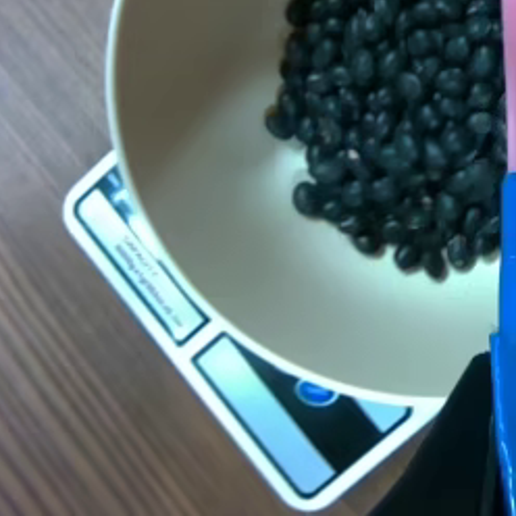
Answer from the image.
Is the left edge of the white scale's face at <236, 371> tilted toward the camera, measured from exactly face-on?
No
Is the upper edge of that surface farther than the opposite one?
No
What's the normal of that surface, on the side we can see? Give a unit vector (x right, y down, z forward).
x=-0.47, y=0.16, z=-0.87
